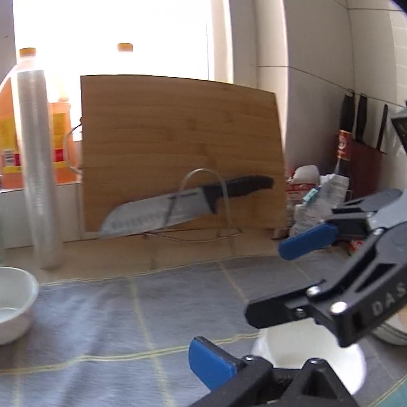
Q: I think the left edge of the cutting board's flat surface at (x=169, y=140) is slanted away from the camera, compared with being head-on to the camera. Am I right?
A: No.
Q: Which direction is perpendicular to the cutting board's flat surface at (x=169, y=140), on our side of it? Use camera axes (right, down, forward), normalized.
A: [0.37, -0.03, -0.93]
